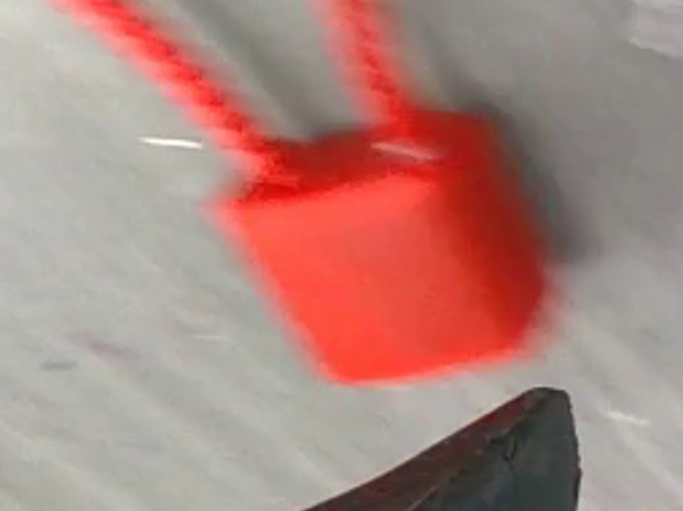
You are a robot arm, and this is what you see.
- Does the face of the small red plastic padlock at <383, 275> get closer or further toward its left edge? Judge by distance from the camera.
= further
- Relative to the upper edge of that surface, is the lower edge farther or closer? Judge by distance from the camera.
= farther
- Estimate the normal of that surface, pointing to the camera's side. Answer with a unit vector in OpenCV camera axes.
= x=-0.33, y=0.54, z=-0.77
